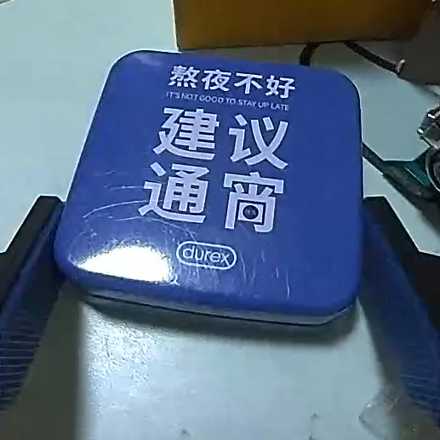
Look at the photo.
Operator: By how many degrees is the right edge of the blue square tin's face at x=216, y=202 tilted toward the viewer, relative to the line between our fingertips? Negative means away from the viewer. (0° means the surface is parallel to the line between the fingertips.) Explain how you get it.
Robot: Normal (right, down, forward): (0.01, -0.37, -0.93)
Line between the fingertips: (1.00, 0.00, 0.04)
Result: 1
